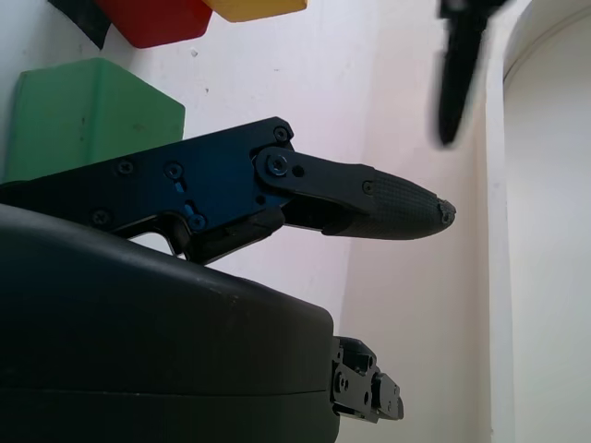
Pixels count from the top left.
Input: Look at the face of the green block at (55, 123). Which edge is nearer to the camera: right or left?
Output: Right.
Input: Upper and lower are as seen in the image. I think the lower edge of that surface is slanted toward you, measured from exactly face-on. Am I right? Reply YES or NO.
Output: YES
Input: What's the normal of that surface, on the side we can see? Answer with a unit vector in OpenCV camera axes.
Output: x=-0.38, y=-0.11, z=-0.92
